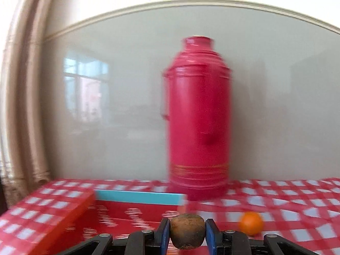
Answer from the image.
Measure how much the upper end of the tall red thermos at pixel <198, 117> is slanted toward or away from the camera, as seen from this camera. 5° toward.
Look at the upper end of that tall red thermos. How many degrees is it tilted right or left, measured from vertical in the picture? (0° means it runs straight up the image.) 1° right.
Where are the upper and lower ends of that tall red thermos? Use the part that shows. <198, 35> and <196, 200>
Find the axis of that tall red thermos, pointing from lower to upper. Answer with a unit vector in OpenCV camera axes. (-0.02, -0.99, -0.12)
